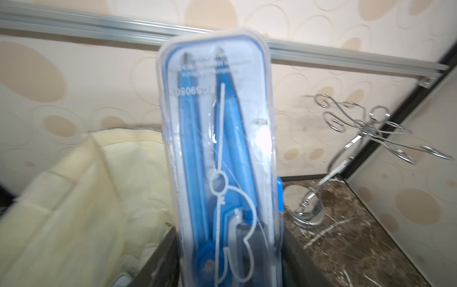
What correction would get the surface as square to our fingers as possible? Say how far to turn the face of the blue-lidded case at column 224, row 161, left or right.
Turn it 1° right

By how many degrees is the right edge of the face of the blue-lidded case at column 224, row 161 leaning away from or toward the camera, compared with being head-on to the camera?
2° toward

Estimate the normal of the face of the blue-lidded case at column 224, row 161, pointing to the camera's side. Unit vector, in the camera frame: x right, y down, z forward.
[-0.01, 0.03, -1.00]

